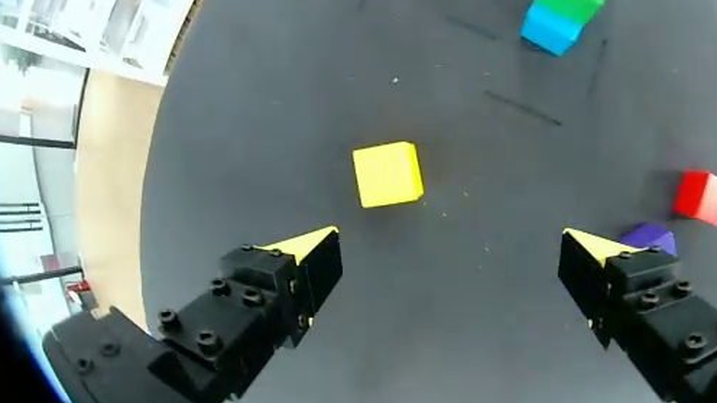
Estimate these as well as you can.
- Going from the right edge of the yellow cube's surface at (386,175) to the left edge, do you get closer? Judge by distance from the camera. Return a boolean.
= False
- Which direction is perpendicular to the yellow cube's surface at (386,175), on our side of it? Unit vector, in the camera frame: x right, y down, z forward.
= (-0.32, 0.11, -0.94)
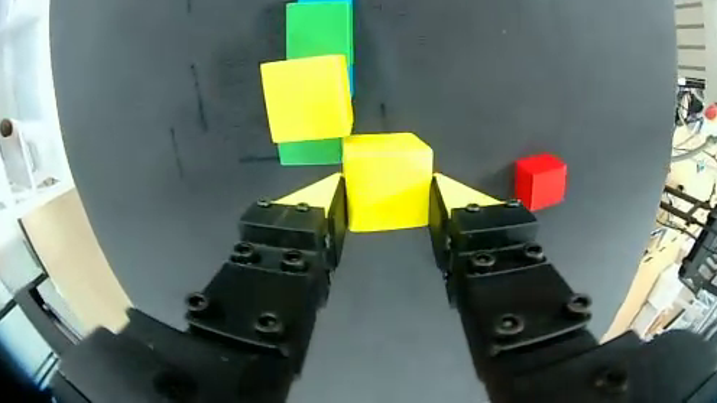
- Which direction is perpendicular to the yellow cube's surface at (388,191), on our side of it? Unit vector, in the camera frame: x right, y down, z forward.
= (-0.04, 0.48, -0.87)
